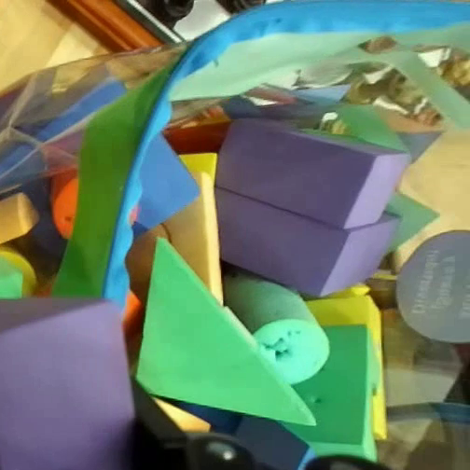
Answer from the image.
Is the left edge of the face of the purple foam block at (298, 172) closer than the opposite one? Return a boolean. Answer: false
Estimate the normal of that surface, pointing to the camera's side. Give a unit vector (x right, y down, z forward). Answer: x=-0.48, y=0.16, z=-0.86
